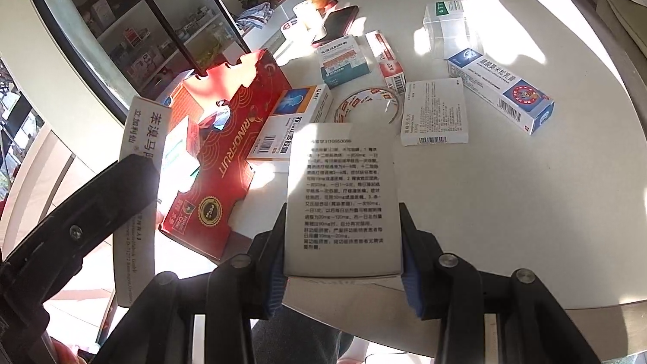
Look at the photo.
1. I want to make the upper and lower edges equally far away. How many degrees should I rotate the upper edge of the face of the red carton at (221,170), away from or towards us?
turn it away from us by 2°
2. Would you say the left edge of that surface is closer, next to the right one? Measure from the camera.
yes
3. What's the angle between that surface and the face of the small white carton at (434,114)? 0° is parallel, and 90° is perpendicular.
89°
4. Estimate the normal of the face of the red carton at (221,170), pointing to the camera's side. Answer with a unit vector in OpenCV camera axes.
(0.88, 0.03, -0.47)
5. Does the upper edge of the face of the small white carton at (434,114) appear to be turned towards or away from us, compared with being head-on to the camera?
away from us
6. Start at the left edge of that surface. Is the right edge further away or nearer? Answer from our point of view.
nearer
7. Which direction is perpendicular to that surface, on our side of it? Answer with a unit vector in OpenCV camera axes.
(-0.41, -0.50, -0.76)
